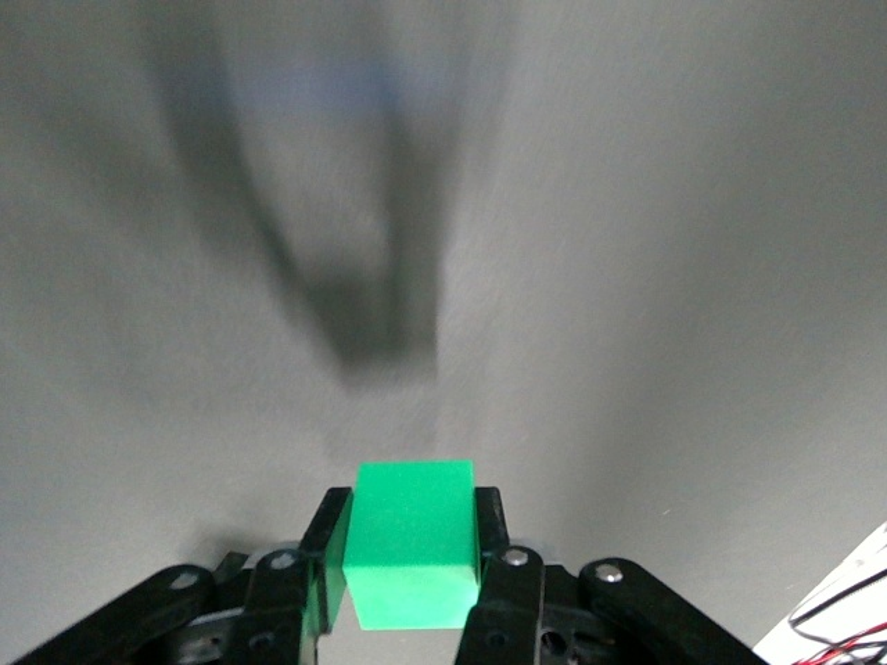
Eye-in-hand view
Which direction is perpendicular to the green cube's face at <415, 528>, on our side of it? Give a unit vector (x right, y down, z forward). [-0.01, -0.81, -0.59]
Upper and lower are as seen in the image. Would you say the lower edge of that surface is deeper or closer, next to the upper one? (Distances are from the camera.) closer
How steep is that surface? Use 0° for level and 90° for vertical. 87°
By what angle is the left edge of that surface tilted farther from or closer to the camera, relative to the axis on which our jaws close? 1° closer to the camera
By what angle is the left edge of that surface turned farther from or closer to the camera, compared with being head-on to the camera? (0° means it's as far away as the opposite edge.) 3° farther from the camera
